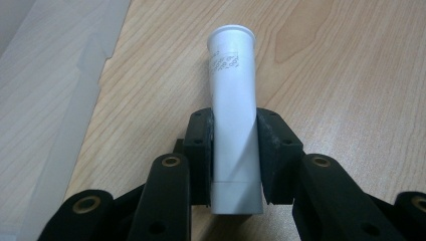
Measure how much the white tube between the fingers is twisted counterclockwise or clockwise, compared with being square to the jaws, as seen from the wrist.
1 deg counterclockwise
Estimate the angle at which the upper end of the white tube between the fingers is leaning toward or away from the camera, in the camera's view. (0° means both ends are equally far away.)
19 deg away from the camera
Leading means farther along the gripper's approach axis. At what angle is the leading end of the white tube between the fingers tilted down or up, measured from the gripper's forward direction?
56 deg up
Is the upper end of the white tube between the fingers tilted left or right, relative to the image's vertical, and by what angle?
3 deg left
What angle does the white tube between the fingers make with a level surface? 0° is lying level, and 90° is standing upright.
8 deg
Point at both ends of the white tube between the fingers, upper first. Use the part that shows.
(229, 25) and (238, 214)
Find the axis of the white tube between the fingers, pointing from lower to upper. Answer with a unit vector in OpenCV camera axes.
[-0.02, -0.96, 0.28]
